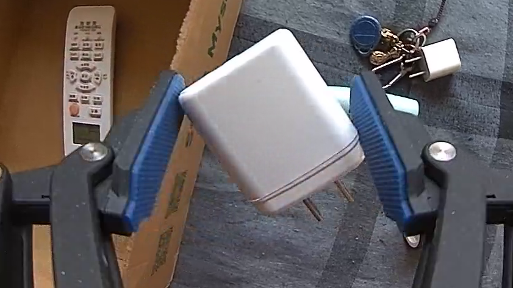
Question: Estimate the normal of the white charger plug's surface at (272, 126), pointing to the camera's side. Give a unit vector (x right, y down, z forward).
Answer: [-0.06, 0.22, -0.97]

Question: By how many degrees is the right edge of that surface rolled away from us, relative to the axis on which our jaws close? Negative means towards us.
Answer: -1

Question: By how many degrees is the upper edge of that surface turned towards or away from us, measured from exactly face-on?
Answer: Towards us by 10 degrees

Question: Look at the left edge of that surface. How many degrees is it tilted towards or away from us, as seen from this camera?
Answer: Away from us by 1 degree

